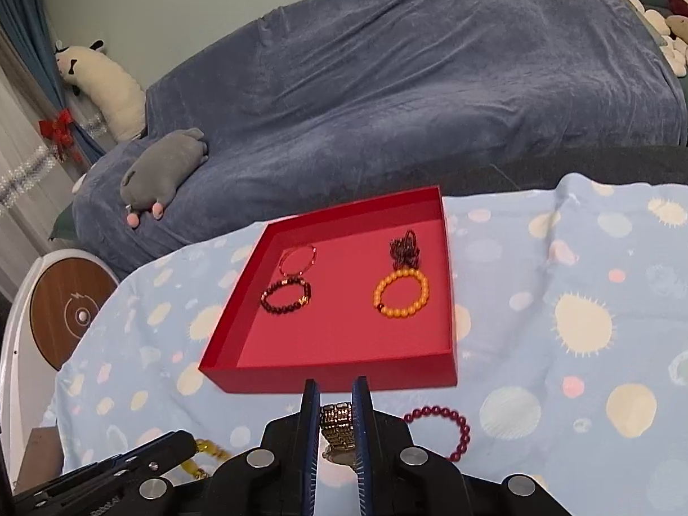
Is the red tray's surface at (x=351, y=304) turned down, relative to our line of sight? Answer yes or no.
No.

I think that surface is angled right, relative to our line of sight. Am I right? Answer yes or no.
No.

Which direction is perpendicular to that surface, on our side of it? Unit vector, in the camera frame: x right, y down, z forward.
x=-0.35, y=-0.74, z=-0.58

